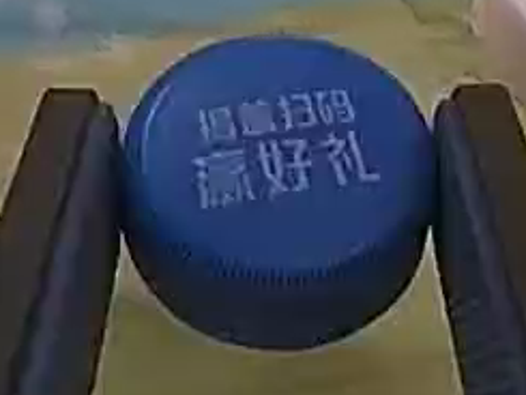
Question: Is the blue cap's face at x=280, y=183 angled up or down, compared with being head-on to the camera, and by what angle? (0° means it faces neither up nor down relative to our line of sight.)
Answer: 24 deg up

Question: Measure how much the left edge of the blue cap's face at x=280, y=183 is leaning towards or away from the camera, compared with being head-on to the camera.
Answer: 4 deg towards

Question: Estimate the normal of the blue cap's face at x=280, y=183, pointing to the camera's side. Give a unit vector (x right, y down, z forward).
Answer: x=0.05, y=-0.40, z=-0.91

